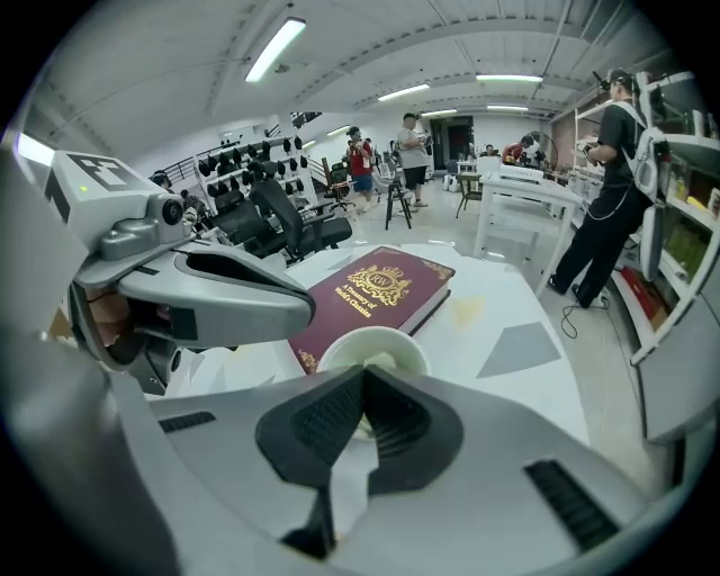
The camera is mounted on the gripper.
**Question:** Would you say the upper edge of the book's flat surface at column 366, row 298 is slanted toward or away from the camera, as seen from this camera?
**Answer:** away

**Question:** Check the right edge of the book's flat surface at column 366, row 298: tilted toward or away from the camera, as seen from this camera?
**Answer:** toward

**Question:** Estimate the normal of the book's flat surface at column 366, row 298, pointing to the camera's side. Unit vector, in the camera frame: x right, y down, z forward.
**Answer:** x=-0.23, y=-0.74, z=-0.63

